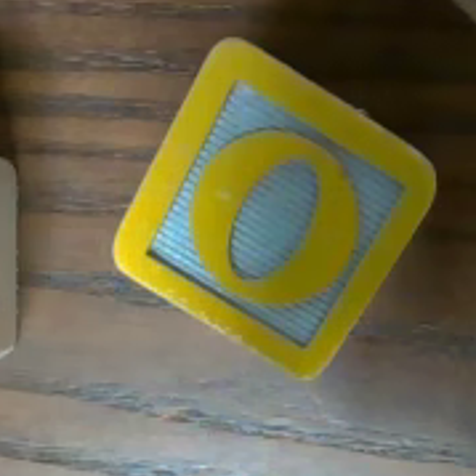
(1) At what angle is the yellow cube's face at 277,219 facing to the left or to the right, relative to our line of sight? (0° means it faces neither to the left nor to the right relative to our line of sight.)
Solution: Left by 6 deg
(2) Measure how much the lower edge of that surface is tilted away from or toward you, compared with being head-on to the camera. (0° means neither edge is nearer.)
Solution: Away by 3 deg
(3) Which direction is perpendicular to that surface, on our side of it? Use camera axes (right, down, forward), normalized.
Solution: x=-0.15, y=0.08, z=-0.99
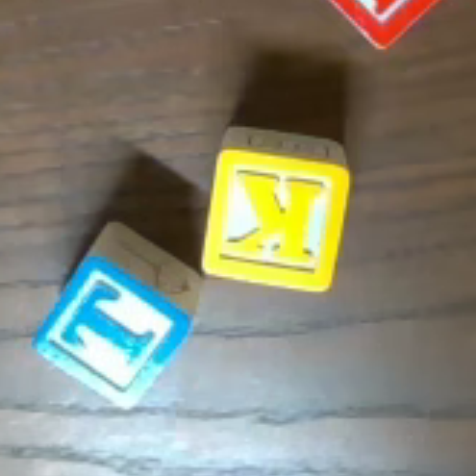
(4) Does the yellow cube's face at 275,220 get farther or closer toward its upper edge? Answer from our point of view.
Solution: Closer
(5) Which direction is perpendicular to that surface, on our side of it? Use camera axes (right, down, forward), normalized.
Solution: x=-0.06, y=0.27, z=-0.96
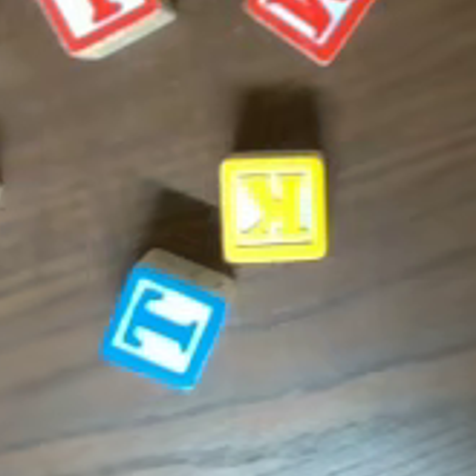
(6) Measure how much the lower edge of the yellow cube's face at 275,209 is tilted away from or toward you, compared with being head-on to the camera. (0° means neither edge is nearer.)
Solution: Away by 6 deg
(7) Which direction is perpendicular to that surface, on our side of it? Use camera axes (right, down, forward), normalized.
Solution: x=-0.10, y=0.13, z=-0.99
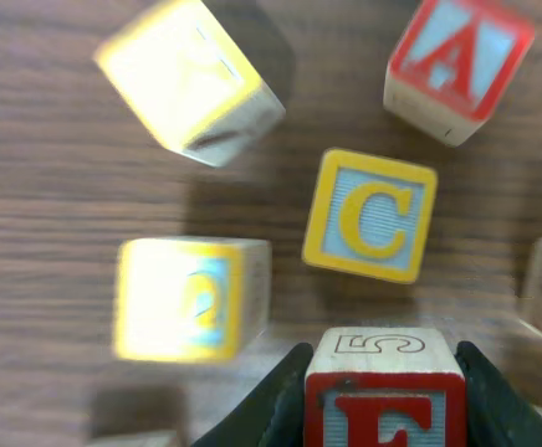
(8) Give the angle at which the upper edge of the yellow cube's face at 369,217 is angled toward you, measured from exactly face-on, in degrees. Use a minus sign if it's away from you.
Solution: -1
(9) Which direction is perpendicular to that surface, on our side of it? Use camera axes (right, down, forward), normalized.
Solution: x=-0.24, y=-0.01, z=-0.97
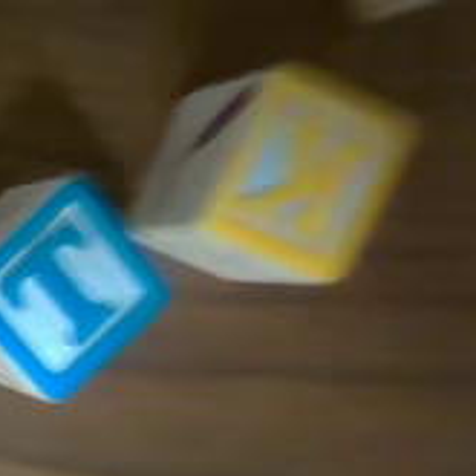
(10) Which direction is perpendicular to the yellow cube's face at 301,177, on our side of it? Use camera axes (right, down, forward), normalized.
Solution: x=0.53, y=0.02, z=-0.85
